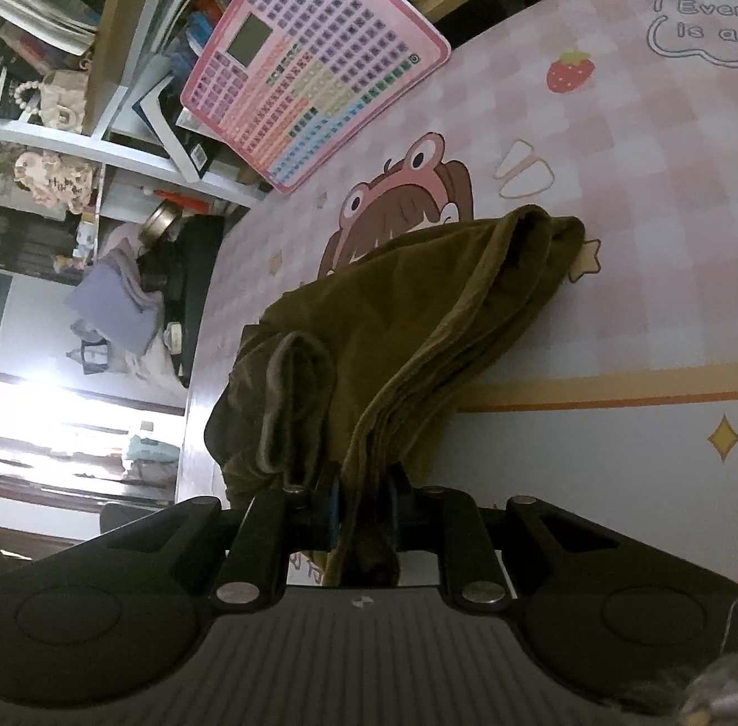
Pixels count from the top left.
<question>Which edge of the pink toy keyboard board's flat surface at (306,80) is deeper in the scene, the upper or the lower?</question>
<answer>lower</answer>
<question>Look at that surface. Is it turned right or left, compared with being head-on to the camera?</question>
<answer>left</answer>
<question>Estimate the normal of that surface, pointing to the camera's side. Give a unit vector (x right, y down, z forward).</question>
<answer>x=-0.41, y=0.77, z=-0.48</answer>
